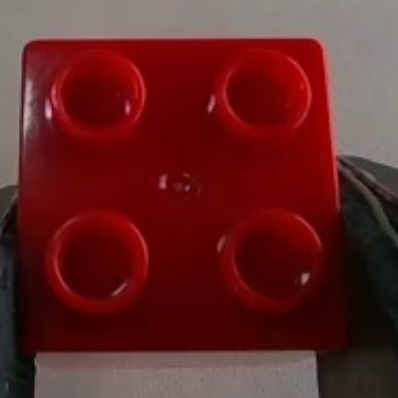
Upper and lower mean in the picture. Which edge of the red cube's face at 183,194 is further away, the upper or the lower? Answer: upper
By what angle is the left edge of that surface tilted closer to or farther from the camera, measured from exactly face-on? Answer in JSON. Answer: {"direction": "closer", "degrees": 3}
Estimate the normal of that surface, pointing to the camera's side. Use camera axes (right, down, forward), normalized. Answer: (0.07, -0.15, -0.99)
